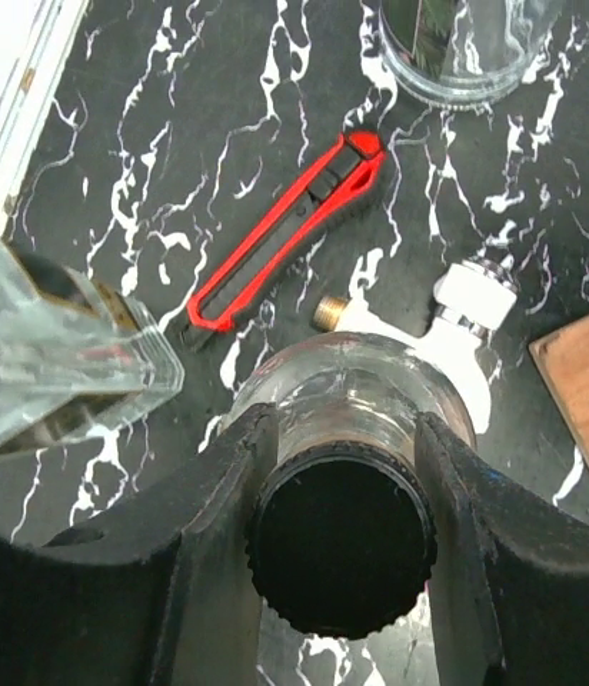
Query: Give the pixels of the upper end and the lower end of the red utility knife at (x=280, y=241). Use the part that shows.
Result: (x=381, y=138) and (x=182, y=342)
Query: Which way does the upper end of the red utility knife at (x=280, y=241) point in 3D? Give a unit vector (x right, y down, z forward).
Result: [0.69, -0.72, -0.04]
